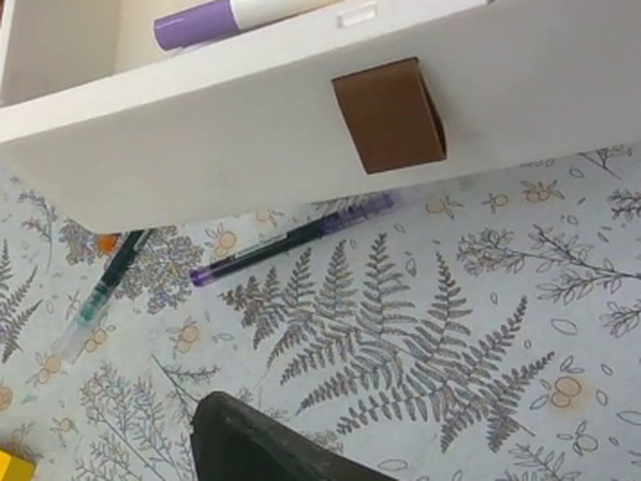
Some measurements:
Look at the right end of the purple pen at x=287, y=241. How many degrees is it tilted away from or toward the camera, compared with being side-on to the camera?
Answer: toward by 8°
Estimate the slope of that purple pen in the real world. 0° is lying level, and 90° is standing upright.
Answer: 1°
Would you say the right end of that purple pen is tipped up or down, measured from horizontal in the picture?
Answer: up
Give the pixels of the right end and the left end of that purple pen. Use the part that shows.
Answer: x=392, y=197 and x=191, y=281
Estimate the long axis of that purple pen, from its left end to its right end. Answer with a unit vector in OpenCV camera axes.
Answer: x=0.92, y=-0.39, z=-0.10
